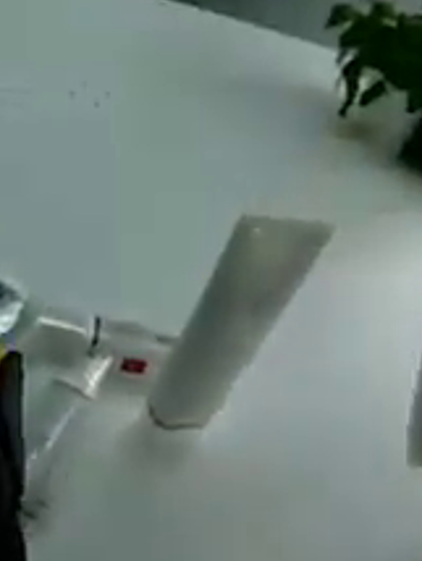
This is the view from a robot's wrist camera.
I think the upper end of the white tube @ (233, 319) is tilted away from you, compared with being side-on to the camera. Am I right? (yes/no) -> no
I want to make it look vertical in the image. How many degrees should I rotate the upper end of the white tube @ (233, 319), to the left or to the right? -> turn it left by 30 degrees
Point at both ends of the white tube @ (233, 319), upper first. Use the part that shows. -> (298, 207) and (168, 428)
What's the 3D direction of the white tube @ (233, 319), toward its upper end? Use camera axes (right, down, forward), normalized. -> (0.39, -0.74, -0.55)
